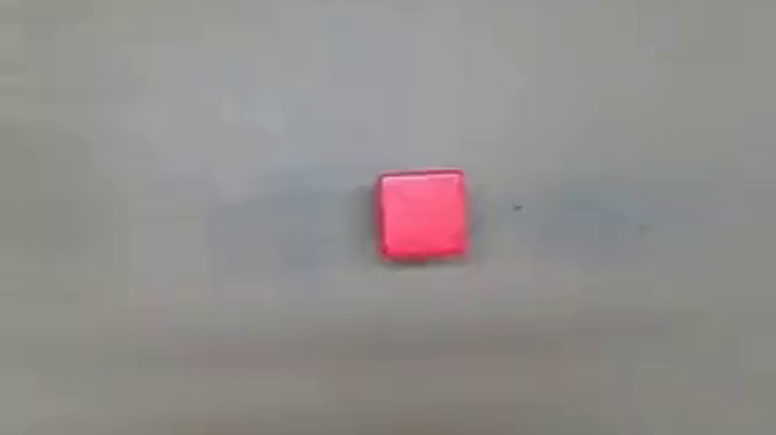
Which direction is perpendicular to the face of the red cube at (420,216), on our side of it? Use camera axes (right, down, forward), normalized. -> (0.10, 0.08, -0.99)
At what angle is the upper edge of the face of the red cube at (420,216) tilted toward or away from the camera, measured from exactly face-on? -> Toward by 5°
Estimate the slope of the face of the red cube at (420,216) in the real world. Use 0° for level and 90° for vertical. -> 4°
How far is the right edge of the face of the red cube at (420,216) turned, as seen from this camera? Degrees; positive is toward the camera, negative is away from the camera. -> -8
